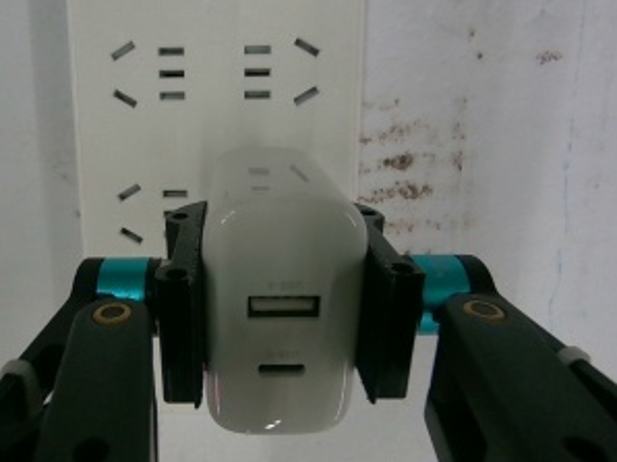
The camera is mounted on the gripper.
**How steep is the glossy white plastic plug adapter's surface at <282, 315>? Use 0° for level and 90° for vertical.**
7°

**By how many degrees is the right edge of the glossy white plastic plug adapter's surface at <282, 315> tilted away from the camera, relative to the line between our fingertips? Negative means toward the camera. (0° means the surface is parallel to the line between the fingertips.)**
1

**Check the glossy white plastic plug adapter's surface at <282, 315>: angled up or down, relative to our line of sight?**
down

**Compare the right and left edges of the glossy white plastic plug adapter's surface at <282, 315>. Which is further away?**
the right edge

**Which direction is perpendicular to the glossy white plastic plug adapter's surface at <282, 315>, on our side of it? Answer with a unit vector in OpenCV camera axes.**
[0.20, 0.29, -0.94]

